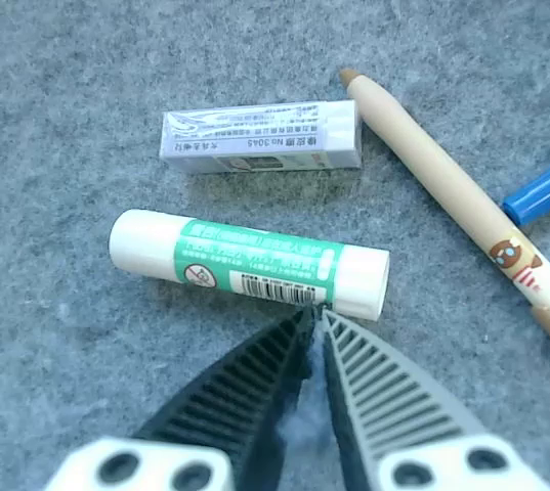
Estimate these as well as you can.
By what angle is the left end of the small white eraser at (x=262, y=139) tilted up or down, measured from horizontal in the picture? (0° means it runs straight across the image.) down by 3°
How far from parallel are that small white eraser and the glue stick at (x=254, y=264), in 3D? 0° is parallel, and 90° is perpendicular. 9°
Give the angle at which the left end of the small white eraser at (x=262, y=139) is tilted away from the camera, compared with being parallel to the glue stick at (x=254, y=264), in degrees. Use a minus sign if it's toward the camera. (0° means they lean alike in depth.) -3
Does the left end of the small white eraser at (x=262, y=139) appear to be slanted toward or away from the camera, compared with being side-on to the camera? away
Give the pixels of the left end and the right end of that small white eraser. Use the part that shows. (x=158, y=143) and (x=361, y=135)
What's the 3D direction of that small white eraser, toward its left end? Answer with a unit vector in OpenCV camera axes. [-0.95, 0.00, 0.30]
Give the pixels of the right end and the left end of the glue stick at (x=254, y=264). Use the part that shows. (x=385, y=288) and (x=109, y=237)
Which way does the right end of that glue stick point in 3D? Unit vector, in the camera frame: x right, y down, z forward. [0.93, 0.16, -0.32]
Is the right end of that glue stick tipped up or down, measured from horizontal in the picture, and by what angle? down by 10°
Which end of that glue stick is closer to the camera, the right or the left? right
